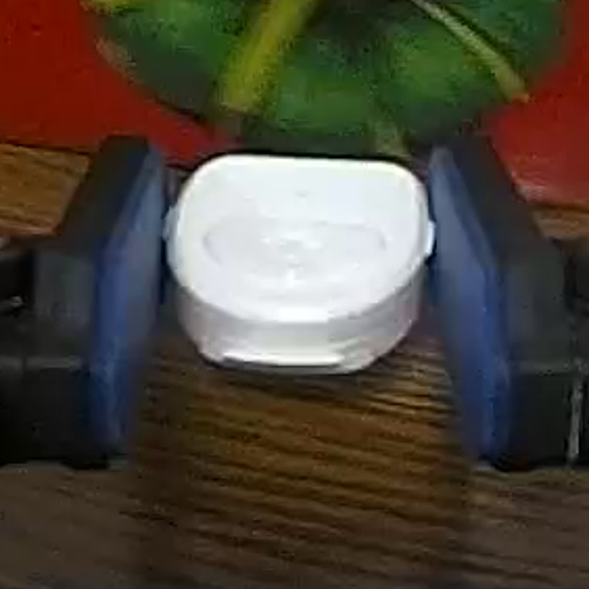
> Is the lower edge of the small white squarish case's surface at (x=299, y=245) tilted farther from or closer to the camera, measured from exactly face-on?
closer
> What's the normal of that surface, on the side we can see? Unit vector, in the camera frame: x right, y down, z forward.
x=-0.02, y=-0.76, z=-0.65
